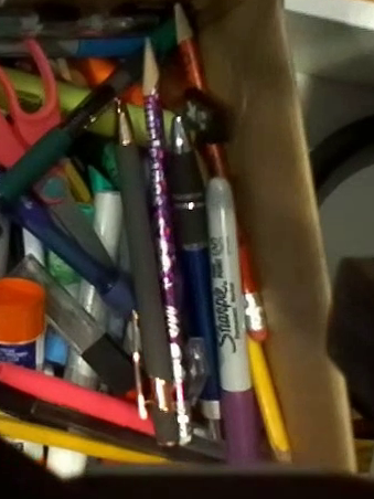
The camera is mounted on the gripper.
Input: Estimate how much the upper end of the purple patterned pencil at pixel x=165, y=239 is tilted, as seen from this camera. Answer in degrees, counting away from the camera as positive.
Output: -3
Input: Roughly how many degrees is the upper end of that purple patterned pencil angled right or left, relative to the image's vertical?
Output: 5° left.
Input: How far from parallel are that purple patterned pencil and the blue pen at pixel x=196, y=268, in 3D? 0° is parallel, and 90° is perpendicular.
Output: 11°.
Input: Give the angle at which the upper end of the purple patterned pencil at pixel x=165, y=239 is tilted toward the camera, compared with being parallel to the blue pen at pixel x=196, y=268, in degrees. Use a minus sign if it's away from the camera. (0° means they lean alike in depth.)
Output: -11
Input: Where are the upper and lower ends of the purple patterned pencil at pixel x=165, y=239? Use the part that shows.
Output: x=146, y=42 and x=184, y=443
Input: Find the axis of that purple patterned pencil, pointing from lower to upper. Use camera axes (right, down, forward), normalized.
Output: (-0.08, -0.99, -0.06)
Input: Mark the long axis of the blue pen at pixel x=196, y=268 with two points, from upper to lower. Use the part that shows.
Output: x=176, y=115 and x=217, y=428
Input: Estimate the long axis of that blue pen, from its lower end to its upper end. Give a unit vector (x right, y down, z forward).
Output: (-0.11, -0.96, -0.24)
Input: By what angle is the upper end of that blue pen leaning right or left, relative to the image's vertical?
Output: 7° left.
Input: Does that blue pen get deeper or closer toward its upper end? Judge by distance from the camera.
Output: Closer.
